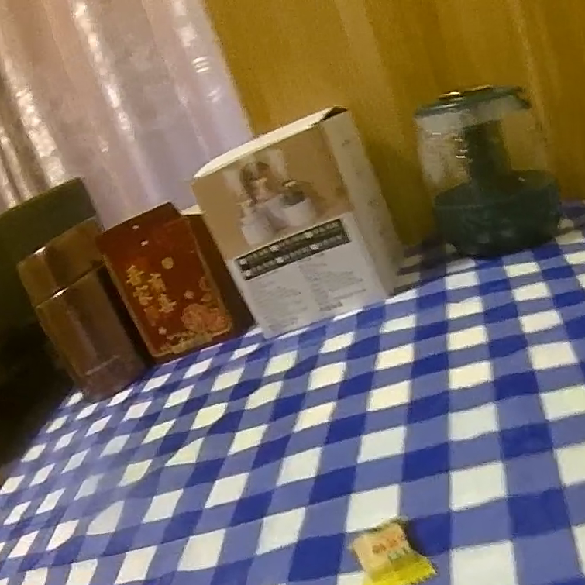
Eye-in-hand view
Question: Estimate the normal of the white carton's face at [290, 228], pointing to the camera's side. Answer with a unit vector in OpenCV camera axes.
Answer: [-0.25, 0.38, -0.89]

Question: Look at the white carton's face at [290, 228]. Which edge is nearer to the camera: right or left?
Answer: Right.

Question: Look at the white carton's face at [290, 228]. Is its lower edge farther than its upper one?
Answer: Yes.

